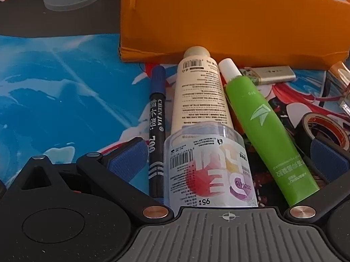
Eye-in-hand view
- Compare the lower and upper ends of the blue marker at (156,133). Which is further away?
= The upper end.
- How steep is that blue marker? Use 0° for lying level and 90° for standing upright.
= 1 degree.
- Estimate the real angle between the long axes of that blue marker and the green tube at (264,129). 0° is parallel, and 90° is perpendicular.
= 23 degrees.
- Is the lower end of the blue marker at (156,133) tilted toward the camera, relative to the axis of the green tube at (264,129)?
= Yes.
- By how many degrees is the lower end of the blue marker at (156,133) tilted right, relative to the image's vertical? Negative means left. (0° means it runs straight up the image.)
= -1
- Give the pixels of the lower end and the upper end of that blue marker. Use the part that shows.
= (156,202) and (159,65)
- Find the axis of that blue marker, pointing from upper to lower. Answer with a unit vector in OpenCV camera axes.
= x=0.02, y=0.79, z=-0.61
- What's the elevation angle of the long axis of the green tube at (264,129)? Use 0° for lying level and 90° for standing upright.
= 10 degrees.
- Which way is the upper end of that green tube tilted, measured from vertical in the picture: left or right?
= Left.
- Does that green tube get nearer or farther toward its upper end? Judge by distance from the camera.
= Farther.
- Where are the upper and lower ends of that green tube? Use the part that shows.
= (222,60) and (306,198)
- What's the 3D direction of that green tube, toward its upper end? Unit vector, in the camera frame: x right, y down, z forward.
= x=-0.36, y=-0.85, z=0.40
